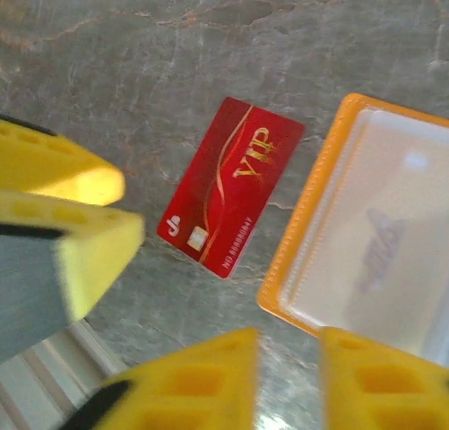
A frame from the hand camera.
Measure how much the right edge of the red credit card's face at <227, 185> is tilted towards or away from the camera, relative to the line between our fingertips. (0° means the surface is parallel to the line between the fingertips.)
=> 21° towards the camera
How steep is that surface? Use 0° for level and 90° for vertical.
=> 0°
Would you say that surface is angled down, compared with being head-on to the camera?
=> nope
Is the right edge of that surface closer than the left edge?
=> yep
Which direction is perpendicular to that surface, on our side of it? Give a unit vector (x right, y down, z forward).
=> (-0.51, -0.19, -0.84)
